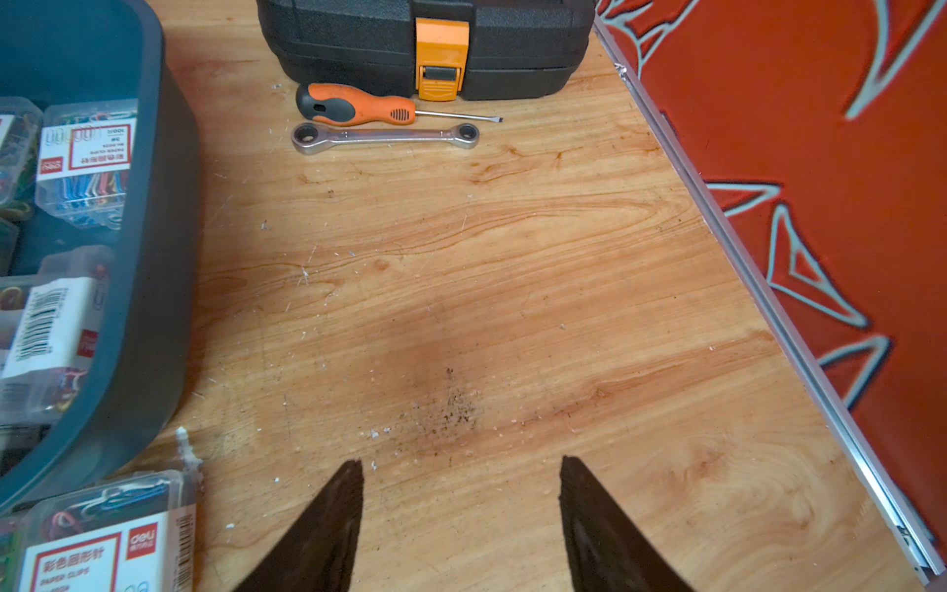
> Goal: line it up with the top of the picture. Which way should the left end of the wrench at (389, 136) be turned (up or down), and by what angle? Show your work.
Ends: left (291, 138); right (479, 135)
Result: turn it up by 1°
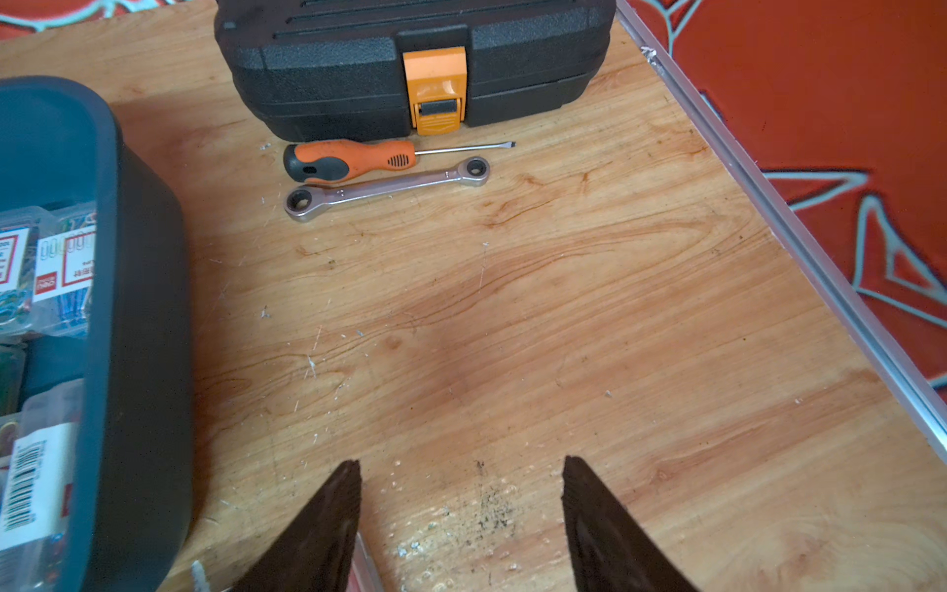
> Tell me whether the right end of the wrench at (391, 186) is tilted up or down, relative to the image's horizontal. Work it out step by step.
Ends: right (489, 167); left (283, 206)
Result: up
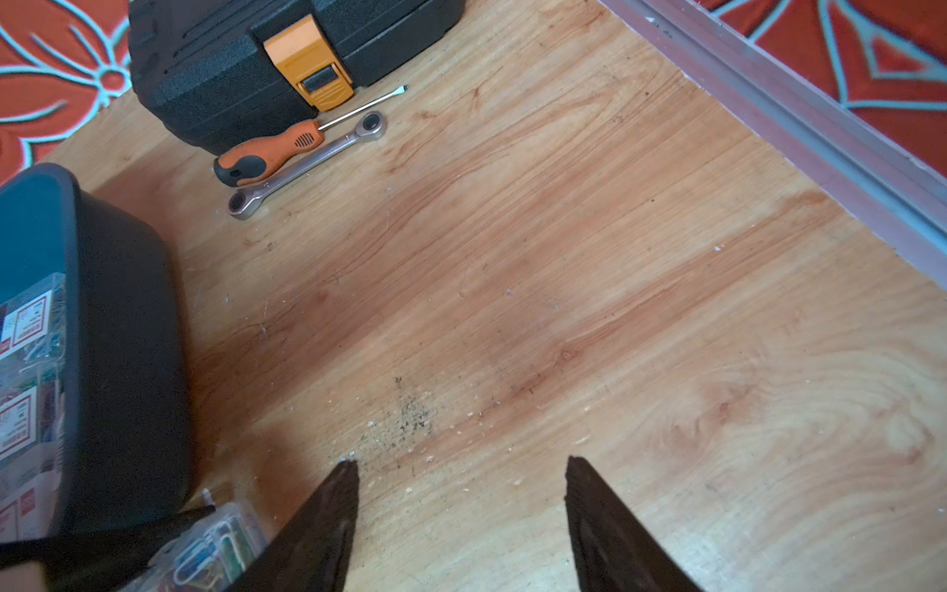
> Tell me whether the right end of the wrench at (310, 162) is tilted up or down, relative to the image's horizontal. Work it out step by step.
Ends: right (385, 119); left (227, 210)
Result: up
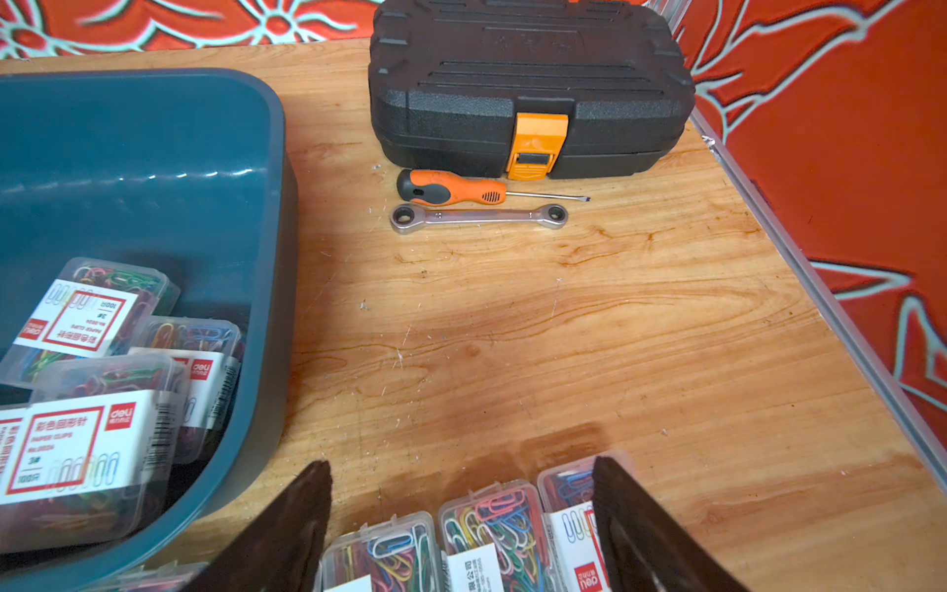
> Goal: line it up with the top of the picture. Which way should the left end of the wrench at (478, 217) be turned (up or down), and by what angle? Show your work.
Ends: left (390, 218); right (568, 216)
Result: turn it up by 1°
